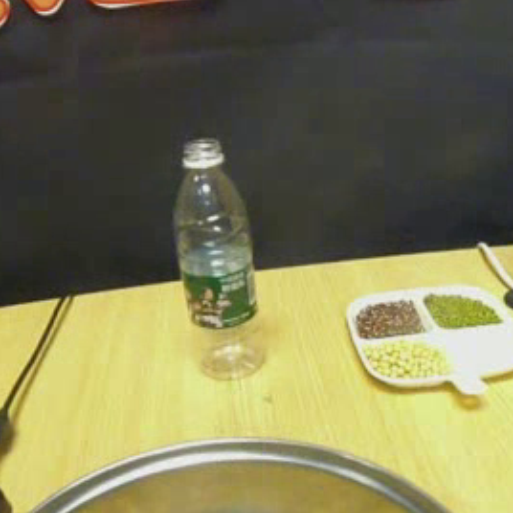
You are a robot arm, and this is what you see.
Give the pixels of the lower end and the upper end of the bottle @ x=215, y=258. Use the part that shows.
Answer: x=232, y=378 and x=202, y=138
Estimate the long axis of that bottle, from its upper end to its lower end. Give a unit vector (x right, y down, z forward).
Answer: [0.09, 0.96, 0.26]
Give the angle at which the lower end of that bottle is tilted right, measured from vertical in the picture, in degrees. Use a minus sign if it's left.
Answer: 7
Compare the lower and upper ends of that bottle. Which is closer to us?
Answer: the upper end
